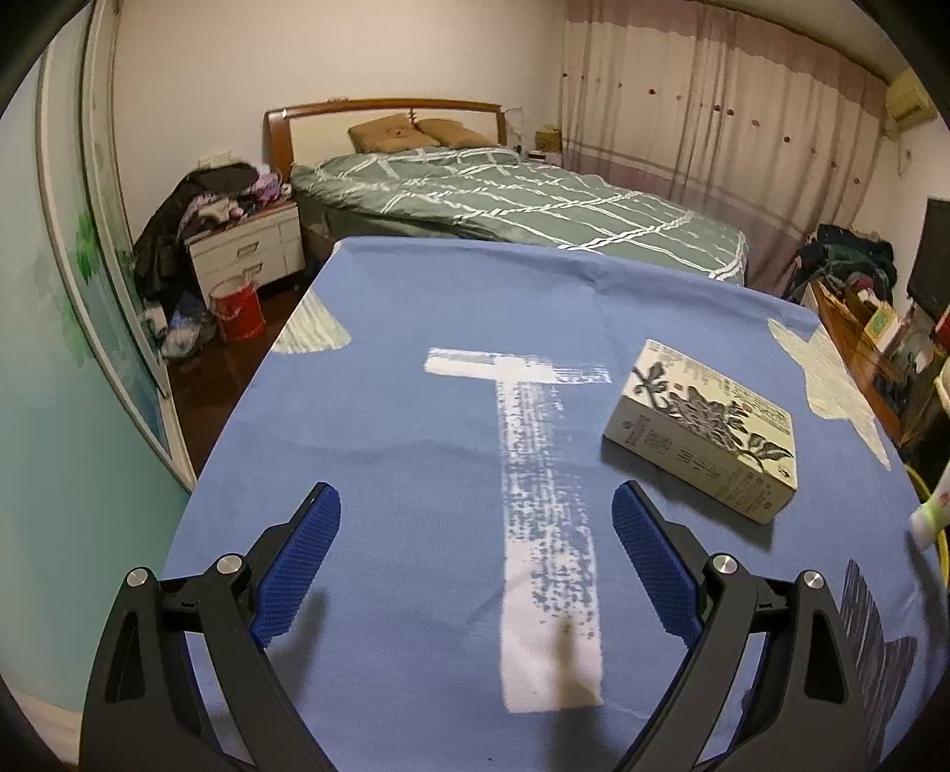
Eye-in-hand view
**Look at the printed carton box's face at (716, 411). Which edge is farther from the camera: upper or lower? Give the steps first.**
Normal (right, down, forward): [0.07, -0.72, -0.69]
Result: the upper edge

